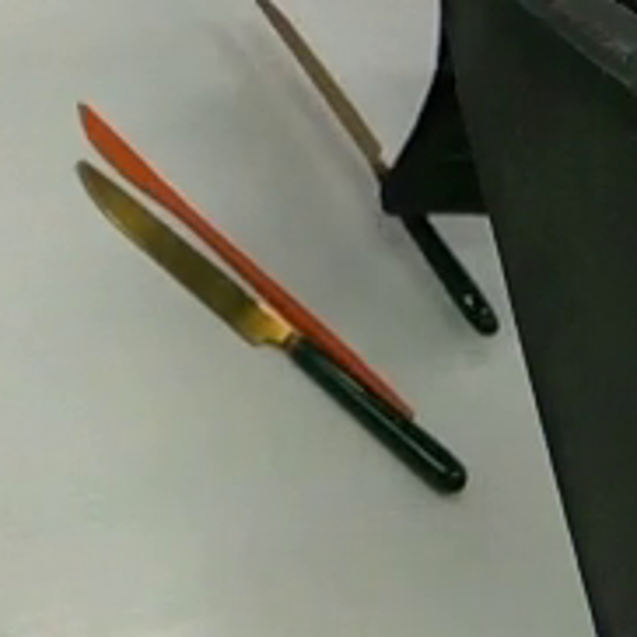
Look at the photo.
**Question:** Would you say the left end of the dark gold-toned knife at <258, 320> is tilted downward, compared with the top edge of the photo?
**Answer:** no

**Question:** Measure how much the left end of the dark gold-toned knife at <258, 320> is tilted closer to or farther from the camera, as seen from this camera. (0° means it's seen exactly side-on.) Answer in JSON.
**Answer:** {"direction": "closer", "degrees": 1}

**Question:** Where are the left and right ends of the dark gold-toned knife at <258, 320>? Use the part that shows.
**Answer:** <70, 173> and <464, 482>

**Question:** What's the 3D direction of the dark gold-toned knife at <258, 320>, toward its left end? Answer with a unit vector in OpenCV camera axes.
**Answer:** (-0.81, -0.59, -0.05)

